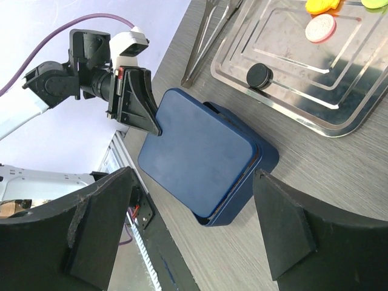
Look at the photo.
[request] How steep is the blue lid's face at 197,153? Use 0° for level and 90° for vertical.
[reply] 29°
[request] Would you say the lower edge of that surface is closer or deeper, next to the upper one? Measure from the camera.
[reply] Deeper
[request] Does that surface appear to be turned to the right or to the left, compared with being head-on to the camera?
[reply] Left
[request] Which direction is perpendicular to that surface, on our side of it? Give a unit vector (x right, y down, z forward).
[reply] [-0.48, 0.20, -0.86]
